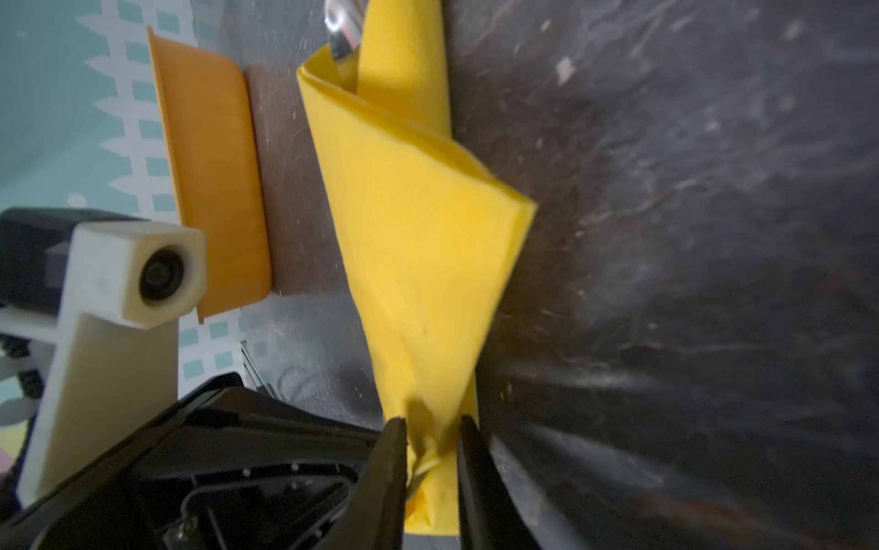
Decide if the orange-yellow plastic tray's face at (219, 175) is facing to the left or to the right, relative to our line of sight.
Right
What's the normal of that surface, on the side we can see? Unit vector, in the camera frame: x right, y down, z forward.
[0.78, 0.07, -0.62]
